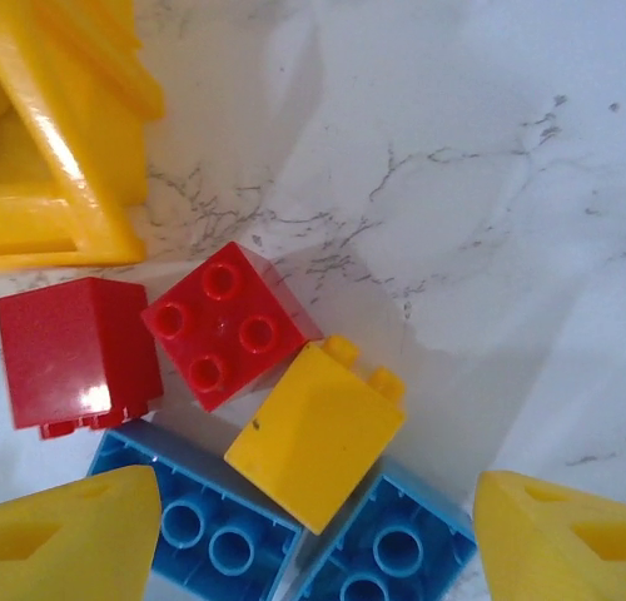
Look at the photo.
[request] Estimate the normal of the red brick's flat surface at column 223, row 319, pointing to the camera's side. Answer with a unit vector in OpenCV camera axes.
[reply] (-0.11, 0.01, -0.99)
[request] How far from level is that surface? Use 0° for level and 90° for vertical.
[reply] 4°
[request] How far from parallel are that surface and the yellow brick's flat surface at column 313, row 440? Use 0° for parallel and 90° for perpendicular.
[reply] 3°
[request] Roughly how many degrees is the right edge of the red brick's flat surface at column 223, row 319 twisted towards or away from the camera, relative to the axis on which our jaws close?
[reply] towards by 5°
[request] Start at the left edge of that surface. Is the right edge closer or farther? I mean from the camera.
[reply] closer
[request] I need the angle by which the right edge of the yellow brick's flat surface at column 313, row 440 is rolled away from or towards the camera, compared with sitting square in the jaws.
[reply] towards by 7°
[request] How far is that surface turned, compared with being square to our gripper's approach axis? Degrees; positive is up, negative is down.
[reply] 27
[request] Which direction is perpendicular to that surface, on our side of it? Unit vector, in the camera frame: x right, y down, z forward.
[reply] (-0.13, -0.05, -0.99)
